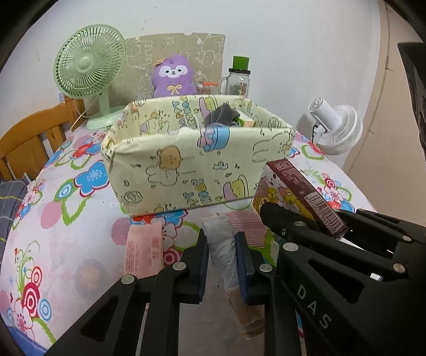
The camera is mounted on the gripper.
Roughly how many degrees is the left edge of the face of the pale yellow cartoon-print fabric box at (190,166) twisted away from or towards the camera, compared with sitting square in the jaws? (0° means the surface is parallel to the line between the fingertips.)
18 degrees towards
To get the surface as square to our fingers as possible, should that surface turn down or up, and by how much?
turn it 32 degrees up
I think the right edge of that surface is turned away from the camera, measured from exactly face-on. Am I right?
yes
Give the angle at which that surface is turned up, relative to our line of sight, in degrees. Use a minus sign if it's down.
-37
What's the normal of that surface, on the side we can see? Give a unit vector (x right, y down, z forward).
(0.29, 0.64, -0.71)
